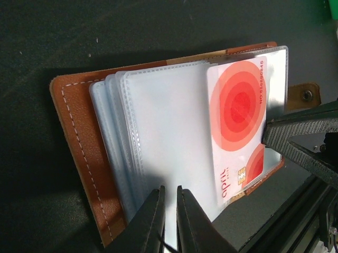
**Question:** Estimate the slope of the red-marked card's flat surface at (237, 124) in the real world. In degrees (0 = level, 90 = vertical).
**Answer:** 11 degrees.

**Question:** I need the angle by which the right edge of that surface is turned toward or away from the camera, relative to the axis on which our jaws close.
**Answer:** Away from the camera by 34 degrees.

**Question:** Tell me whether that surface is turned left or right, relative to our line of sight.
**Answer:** Right.

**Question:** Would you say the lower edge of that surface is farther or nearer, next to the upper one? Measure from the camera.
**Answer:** Farther.

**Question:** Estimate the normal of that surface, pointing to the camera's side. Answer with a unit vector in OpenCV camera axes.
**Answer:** x=0.55, y=0.17, z=-0.82

